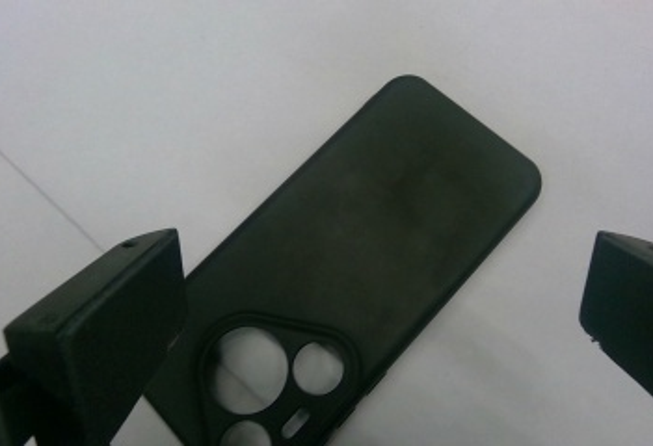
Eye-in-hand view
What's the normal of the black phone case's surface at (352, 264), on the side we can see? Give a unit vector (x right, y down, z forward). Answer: x=-0.06, y=-0.26, z=-0.96
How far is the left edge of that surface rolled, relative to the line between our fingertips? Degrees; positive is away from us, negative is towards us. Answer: 1
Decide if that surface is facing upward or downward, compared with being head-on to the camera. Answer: upward
